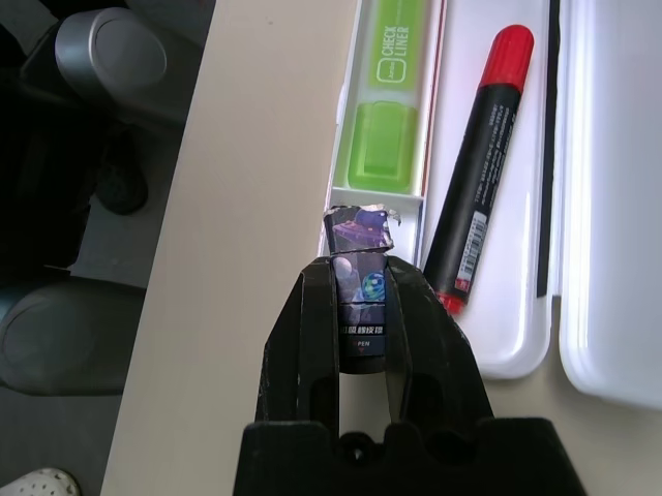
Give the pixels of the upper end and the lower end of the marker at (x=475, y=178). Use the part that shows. (x=518, y=25) and (x=438, y=310)
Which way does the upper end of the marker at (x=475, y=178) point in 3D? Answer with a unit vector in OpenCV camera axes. [0.32, -0.94, 0.16]
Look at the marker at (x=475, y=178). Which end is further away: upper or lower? the upper end
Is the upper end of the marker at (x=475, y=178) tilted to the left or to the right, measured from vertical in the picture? to the right
